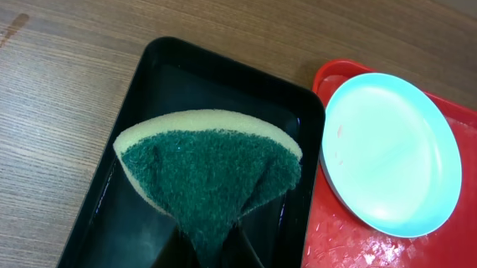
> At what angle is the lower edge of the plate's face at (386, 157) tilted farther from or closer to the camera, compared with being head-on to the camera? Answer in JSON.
{"direction": "closer", "degrees": 13}
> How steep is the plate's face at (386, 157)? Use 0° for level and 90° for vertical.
1°.
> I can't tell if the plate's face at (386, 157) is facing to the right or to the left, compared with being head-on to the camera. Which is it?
Right.
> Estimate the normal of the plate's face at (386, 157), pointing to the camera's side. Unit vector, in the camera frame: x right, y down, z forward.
x=0.31, y=-0.22, z=-0.93
